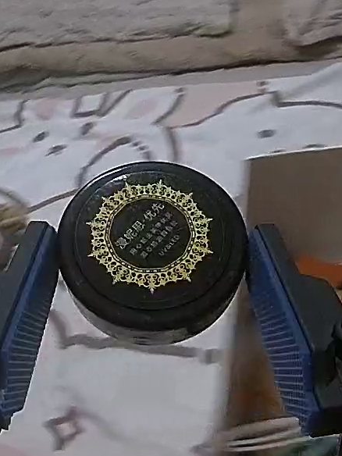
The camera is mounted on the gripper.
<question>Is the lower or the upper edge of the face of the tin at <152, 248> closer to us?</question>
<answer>lower</answer>
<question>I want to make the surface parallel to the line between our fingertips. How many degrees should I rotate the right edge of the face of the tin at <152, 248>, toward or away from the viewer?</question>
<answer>turn it away from the viewer by 1°</answer>
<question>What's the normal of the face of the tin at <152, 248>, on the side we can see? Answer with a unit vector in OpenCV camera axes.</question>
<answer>(0.02, -0.50, -0.87)</answer>
